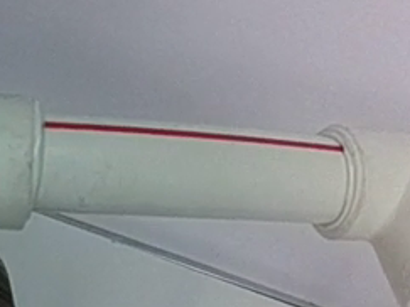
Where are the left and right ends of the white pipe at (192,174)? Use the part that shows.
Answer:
(38,164) and (346,186)
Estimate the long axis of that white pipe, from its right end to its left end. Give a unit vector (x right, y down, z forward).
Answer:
(-0.93, -0.07, -0.37)
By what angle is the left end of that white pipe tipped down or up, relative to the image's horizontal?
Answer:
Up by 4°
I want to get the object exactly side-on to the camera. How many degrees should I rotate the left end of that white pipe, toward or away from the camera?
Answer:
Turn it away from the camera by 22°
